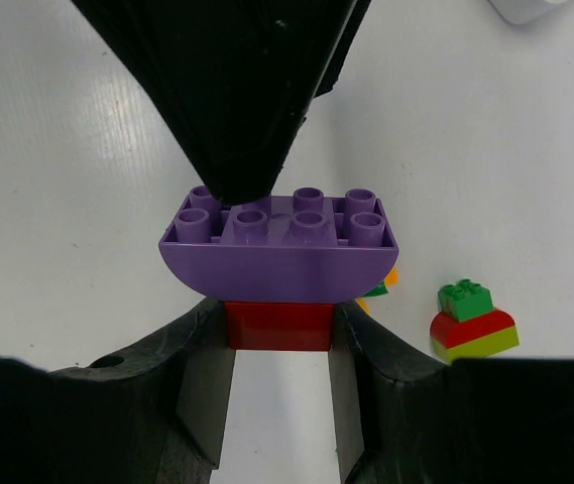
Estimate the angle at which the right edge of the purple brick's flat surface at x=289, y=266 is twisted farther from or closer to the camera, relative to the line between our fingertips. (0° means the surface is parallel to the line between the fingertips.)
0°

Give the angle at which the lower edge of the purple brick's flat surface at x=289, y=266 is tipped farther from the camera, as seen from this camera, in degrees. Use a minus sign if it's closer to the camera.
43

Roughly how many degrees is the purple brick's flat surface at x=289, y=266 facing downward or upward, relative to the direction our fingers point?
up by 11°

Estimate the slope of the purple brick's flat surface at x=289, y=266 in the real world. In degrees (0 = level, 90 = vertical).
32°

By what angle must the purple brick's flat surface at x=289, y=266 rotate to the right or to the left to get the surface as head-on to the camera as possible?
turn it right by 2°

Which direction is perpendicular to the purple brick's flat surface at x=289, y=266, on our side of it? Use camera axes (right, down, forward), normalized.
(-0.03, 0.64, -0.77)

